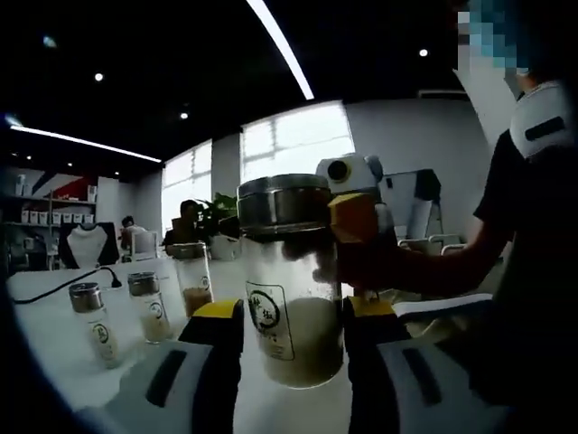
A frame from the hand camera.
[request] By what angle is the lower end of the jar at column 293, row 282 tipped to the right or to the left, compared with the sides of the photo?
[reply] 4° right
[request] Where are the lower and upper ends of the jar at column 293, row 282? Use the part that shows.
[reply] column 302, row 387 and column 286, row 174
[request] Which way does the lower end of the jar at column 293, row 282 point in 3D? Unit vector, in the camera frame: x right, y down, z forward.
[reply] [0.07, 1.00, -0.05]
